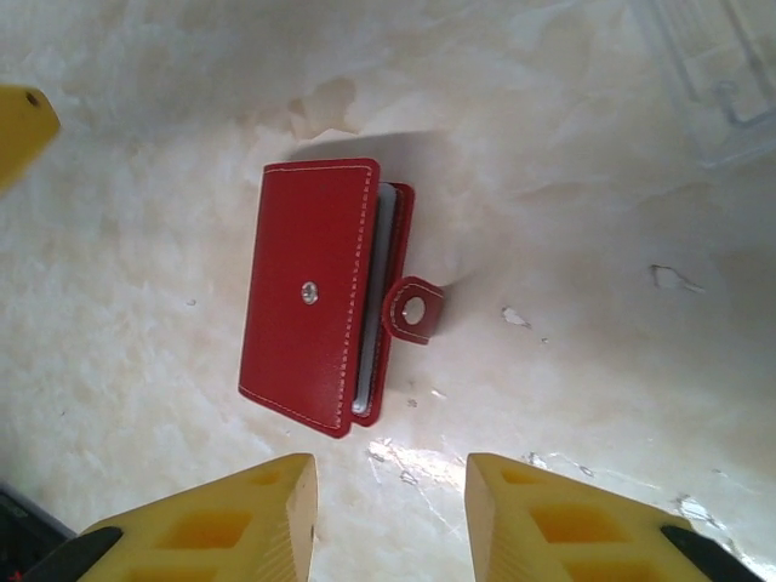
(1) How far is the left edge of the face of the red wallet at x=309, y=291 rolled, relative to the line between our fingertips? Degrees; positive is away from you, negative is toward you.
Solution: 39
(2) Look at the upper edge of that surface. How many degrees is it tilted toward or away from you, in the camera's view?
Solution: away by 1 degree
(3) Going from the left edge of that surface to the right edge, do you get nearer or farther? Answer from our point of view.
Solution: nearer
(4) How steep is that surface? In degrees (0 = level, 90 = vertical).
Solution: 8 degrees
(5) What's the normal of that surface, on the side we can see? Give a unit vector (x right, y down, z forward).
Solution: [-0.62, -0.01, -0.78]
